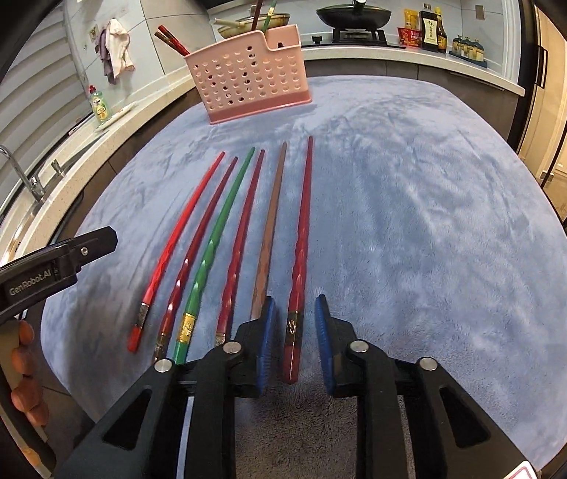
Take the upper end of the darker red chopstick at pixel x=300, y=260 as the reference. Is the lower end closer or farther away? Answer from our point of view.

closer

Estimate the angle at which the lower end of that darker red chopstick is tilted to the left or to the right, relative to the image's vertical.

5 degrees left

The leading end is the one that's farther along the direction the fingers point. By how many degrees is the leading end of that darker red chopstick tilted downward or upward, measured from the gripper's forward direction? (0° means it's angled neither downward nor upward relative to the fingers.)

40 degrees up

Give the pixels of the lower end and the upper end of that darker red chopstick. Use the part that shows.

x=289, y=384 and x=310, y=136

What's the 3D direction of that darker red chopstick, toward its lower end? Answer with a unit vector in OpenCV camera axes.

(-0.12, 0.79, -0.60)

